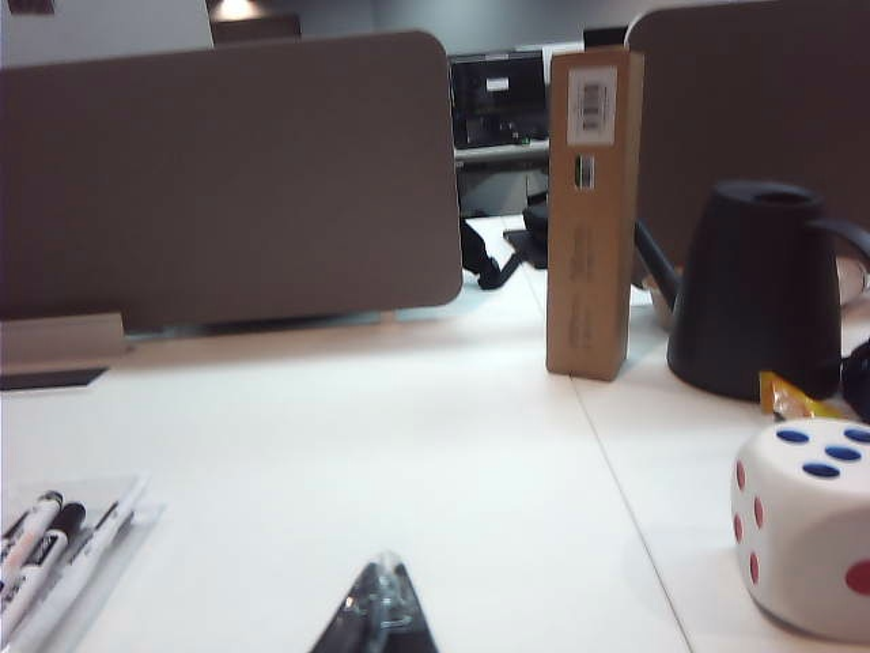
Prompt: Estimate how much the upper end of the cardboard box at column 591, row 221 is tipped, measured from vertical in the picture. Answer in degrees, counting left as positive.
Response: -2

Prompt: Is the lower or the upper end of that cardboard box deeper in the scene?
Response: lower

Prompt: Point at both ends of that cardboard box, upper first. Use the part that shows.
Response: column 599, row 47 and column 585, row 379

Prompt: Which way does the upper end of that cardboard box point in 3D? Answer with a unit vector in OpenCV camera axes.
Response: (-0.05, -0.94, -0.34)

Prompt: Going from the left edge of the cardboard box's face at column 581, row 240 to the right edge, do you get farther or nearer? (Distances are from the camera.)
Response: nearer

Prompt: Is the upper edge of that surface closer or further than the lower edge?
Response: closer

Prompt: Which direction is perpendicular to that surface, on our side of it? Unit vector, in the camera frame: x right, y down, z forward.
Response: (-0.47, 0.32, -0.82)

